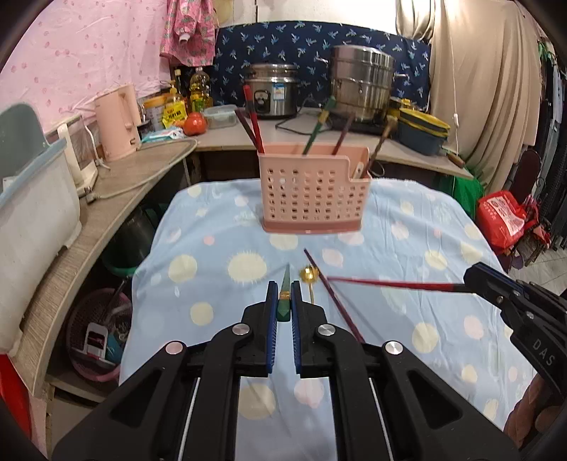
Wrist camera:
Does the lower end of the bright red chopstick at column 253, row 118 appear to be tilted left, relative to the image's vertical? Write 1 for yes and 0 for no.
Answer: 0
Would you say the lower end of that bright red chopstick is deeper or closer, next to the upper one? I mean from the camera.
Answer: Deeper
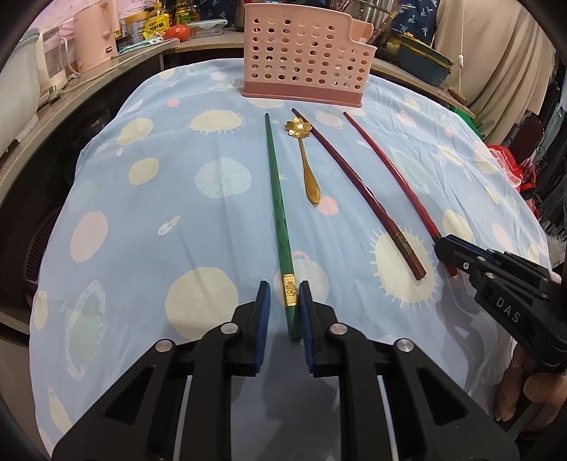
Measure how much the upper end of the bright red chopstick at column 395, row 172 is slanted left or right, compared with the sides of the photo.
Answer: 36° left
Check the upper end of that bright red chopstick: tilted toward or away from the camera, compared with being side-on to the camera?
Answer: Away from the camera
